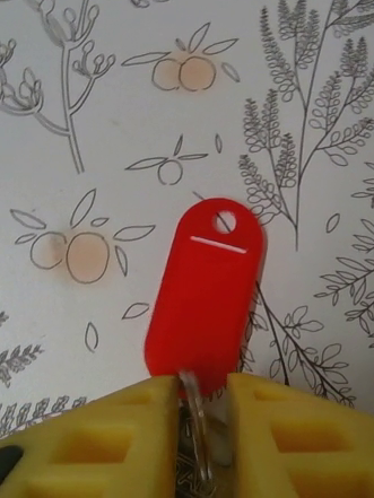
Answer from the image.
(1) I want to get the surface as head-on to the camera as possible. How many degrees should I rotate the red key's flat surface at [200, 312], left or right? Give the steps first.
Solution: Normal (right, down, forward): [-0.08, -0.15, -0.99]
Result: turn it right by 3 degrees
